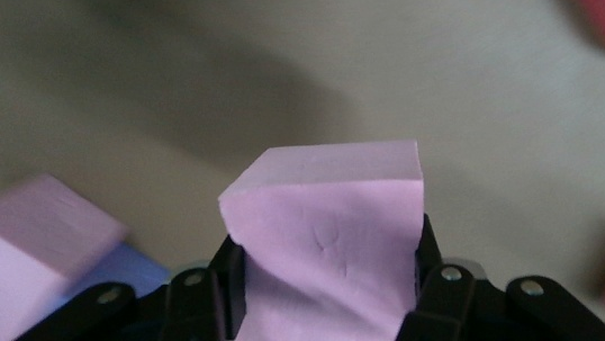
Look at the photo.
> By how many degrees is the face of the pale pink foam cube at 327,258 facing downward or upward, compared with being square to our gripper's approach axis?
Down by 1°.
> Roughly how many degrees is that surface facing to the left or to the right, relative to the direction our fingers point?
Left by 2°.
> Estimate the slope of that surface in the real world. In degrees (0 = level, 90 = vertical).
1°.
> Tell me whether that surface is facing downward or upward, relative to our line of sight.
Down.
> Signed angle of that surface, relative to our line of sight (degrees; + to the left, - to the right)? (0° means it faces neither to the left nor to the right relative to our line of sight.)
7
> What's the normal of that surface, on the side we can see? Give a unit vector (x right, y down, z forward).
[-0.16, 0.35, -0.92]
